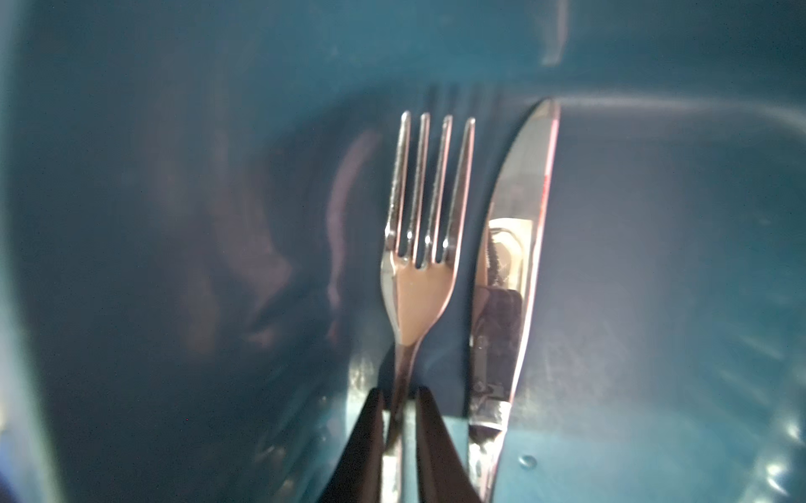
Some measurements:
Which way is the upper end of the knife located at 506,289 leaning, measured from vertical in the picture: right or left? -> right
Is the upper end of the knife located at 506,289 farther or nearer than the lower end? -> nearer
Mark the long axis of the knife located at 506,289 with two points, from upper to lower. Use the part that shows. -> 533,99 and 475,497
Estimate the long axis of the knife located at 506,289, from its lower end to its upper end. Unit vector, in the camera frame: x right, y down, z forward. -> x=0.06, y=-0.97, z=-0.25
